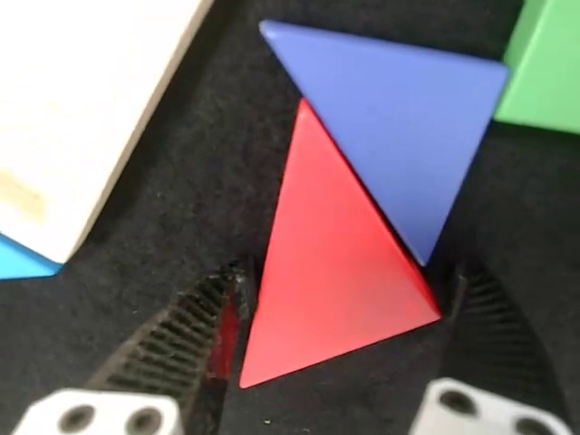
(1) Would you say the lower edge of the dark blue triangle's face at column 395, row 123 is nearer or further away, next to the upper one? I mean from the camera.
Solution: Further away.
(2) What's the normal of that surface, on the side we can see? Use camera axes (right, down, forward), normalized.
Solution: (-0.07, 0.53, -0.85)
